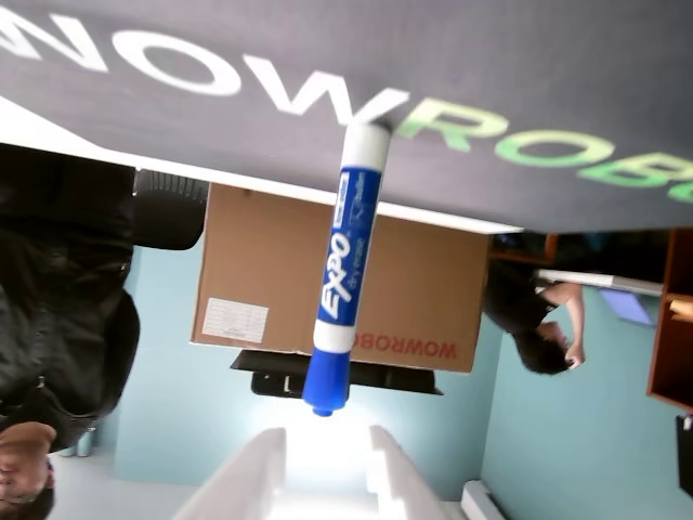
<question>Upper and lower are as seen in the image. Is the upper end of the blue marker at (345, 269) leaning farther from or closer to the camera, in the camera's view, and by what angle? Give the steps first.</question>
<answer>Ends: upper (368, 124); lower (322, 415)
Axis, lower to upper (right, down, forward): [0.16, -0.99, -0.04]
Result: 4° closer</answer>
